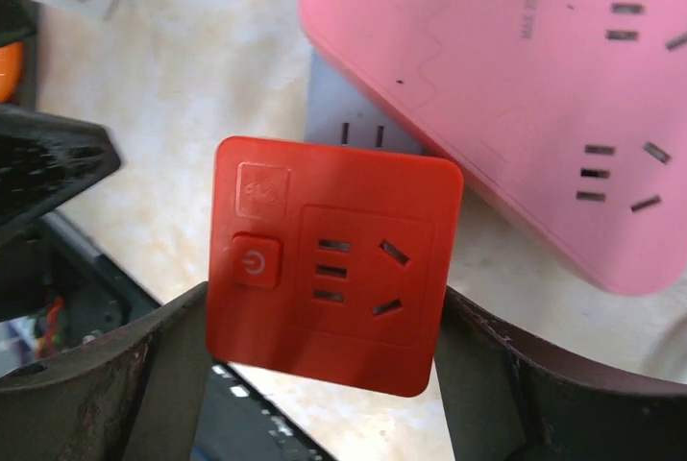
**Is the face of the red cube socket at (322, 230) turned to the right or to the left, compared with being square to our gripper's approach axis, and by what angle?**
To the left by 14°

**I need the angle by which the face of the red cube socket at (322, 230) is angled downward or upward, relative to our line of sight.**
Downward by 9°

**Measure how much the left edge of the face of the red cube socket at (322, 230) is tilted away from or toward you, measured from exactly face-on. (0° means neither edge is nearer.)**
Away from me by 12°

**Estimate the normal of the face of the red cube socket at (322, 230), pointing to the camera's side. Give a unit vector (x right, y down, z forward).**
[-0.15, 0.16, -0.98]

